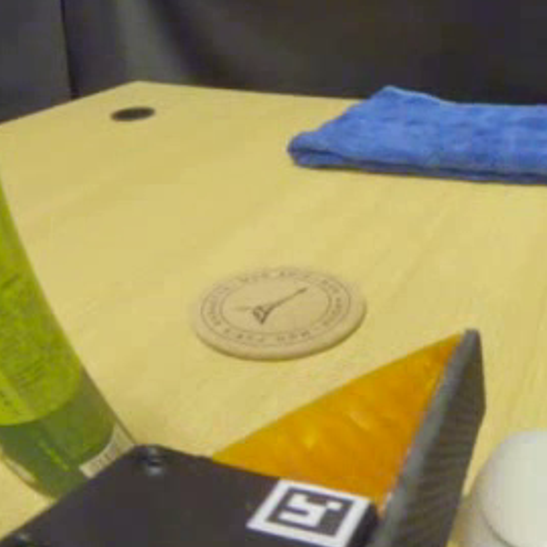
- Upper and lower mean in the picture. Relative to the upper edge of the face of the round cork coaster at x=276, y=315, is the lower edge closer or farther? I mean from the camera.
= Closer
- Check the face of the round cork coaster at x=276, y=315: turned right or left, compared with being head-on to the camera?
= Left
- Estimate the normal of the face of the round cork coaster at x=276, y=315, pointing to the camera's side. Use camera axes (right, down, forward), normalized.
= [-0.15, -0.86, -0.49]
